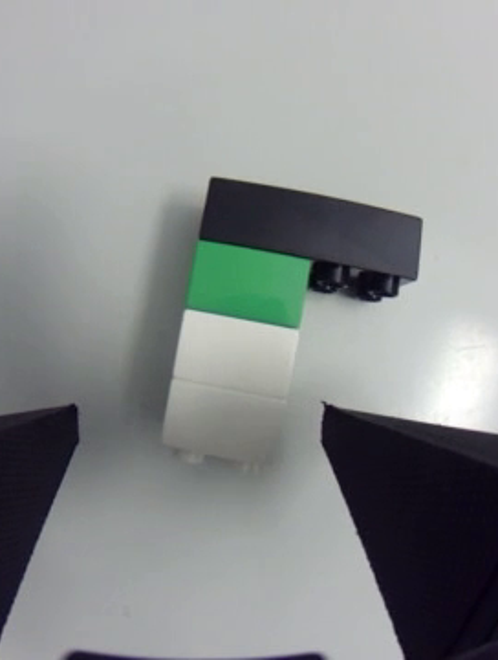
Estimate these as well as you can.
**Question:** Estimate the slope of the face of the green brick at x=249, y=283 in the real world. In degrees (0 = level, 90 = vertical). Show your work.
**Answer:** Normal (right, down, forward): [0.02, 0.00, -1.00]
Up: [-0.01, -0.02, -1.00]
Result: 2°.

